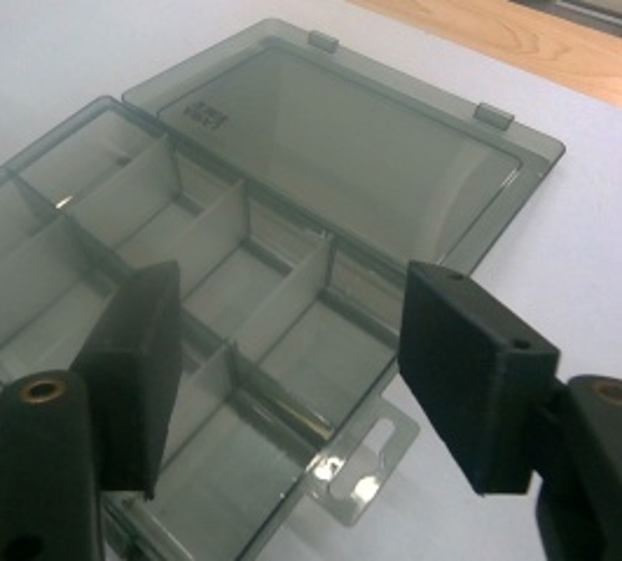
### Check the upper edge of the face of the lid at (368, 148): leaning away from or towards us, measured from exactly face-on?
away

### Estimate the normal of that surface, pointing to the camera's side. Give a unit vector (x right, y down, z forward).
x=0.06, y=-0.51, z=-0.86

